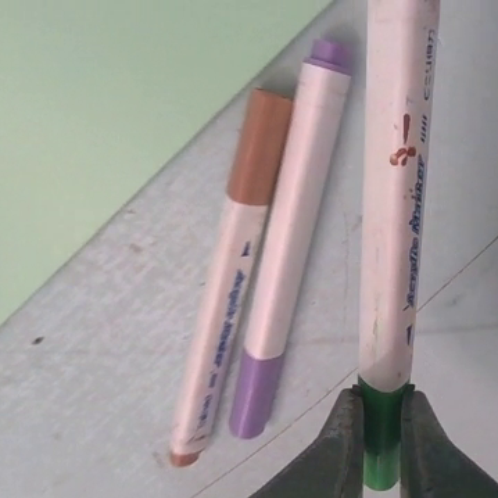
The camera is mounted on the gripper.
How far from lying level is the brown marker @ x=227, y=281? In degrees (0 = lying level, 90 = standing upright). 0°
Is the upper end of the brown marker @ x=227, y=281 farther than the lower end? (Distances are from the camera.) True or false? false
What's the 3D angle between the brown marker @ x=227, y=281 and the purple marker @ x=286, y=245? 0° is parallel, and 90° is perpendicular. 3°
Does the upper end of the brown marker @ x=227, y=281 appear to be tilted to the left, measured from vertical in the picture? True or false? false
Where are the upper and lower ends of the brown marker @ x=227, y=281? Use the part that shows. x=274, y=94 and x=183, y=467
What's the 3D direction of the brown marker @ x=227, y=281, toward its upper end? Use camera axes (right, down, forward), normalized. [0.24, -0.93, -0.29]
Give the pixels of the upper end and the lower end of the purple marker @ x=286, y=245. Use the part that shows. x=330, y=40 and x=246, y=438
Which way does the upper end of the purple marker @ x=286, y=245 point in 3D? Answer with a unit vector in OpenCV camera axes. [0.18, -0.94, -0.29]
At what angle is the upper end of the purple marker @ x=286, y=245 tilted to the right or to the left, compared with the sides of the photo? 12° right
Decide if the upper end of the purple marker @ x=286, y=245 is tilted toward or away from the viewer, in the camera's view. toward
